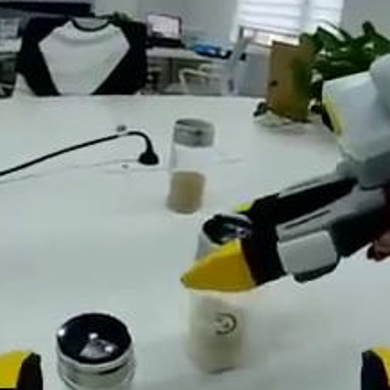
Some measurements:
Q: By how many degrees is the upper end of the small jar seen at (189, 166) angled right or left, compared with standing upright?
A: 0 deg
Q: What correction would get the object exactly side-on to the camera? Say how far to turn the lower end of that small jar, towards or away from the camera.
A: turn it towards the camera by 21 deg
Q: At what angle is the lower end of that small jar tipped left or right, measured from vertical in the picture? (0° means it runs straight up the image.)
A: left by 8 deg
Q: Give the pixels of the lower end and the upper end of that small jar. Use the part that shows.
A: (183, 212) and (196, 119)
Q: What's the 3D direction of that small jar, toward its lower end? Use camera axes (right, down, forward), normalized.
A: x=-0.13, y=0.90, z=0.42
